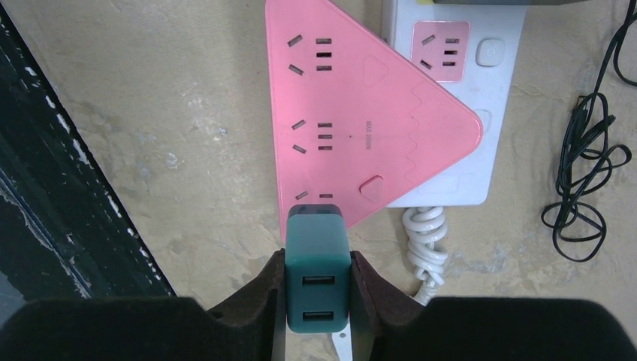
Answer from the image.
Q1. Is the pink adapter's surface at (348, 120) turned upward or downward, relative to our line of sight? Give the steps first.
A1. Normal (right, down, forward): x=0.00, y=0.41, z=-0.91
Result: down

